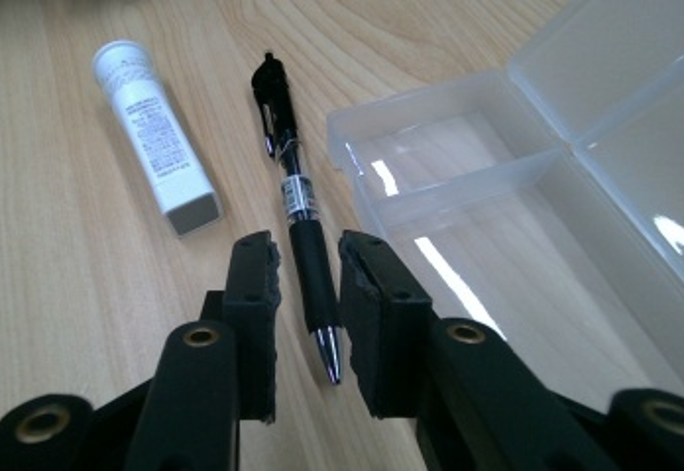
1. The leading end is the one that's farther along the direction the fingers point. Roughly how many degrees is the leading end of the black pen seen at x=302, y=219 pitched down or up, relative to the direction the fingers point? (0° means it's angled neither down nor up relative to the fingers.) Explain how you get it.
Ends: upper x=265, y=52; lower x=337, y=383
Axis, lower to upper (right, down, forward): (-0.23, -0.86, 0.46)
Fingers: (-0.16, -0.31, 0.94)
Result: 42° up.
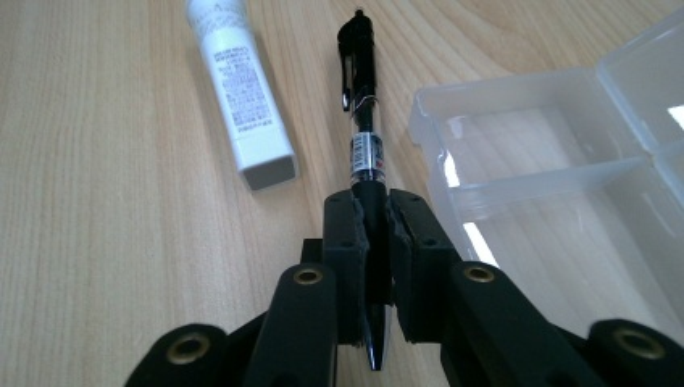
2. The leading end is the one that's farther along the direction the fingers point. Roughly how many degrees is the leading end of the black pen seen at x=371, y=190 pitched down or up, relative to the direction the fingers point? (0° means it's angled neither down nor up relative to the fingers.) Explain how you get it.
Ends: upper x=353, y=10; lower x=388, y=369
Axis, lower to upper (right, down, forward): (-0.05, -0.90, 0.43)
Fingers: (-0.01, -0.31, 0.95)
Result: 46° up.
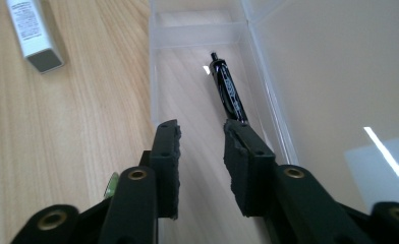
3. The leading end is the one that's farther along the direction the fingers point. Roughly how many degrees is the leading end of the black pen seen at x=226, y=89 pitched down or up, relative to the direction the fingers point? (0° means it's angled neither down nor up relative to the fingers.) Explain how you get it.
Ends: upper x=212, y=52; lower x=240, y=126
Axis, lower to upper (right, down, forward): (-0.29, -0.91, 0.29)
Fingers: (-0.08, -0.31, 0.95)
Result: 53° up.
